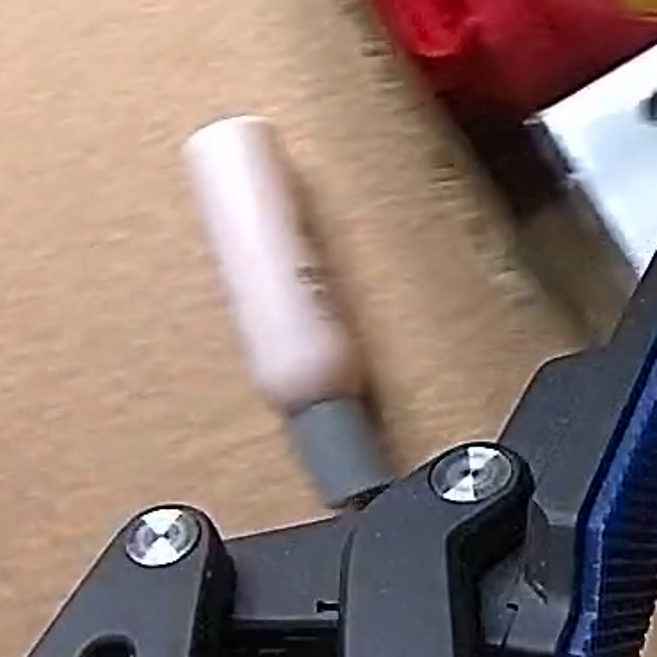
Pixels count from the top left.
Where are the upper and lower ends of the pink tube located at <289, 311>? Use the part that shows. <228, 118> and <366, 498>
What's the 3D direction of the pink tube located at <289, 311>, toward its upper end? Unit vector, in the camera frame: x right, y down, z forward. (-0.34, -0.92, 0.19)
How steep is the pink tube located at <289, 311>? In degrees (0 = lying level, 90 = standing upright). 6 deg
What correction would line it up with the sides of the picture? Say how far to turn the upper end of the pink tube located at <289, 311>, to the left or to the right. turn it 20 deg right
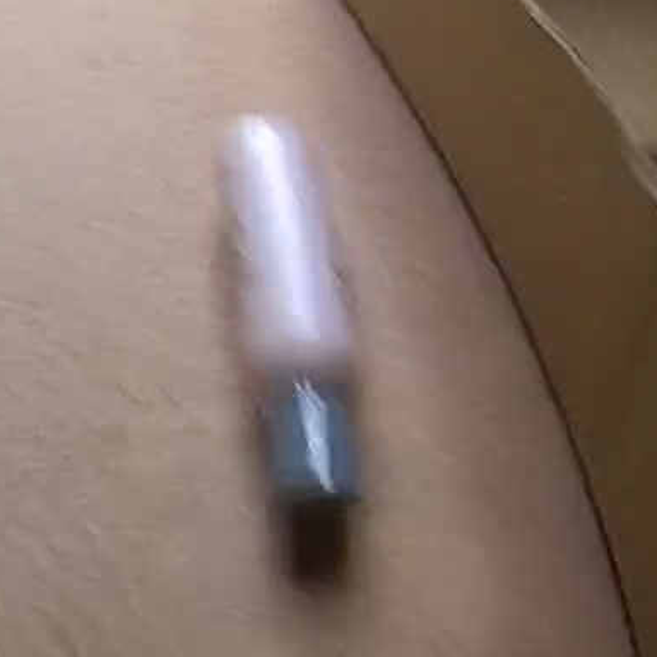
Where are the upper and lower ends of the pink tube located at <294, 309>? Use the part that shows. <254, 115> and <319, 506>
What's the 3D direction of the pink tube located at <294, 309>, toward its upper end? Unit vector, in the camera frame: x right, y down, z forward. (-0.12, -0.86, 0.49)
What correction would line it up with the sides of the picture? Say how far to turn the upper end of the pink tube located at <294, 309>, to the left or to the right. turn it 9 deg right
